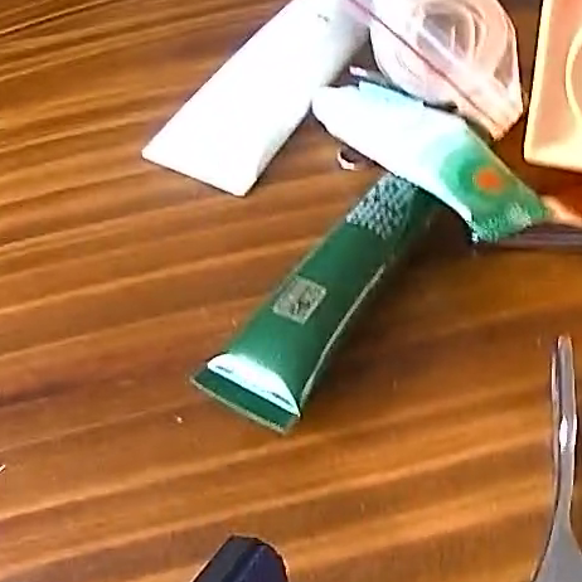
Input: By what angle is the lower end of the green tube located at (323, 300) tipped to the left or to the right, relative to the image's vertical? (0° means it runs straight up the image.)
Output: 38 degrees to the left
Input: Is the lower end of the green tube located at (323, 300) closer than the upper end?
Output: yes
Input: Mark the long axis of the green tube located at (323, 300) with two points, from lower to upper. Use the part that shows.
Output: (234, 417) and (418, 186)
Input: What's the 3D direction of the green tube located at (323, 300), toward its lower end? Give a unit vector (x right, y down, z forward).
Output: (-0.59, 0.69, -0.42)
